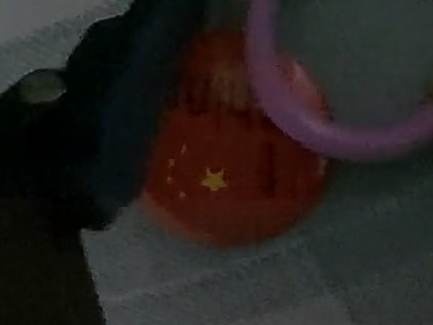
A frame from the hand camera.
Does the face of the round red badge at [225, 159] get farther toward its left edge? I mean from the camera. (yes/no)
yes

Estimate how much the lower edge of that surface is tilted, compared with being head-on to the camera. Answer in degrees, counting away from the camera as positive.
6

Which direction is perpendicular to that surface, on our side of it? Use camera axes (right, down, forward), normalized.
x=-0.18, y=0.11, z=-0.98

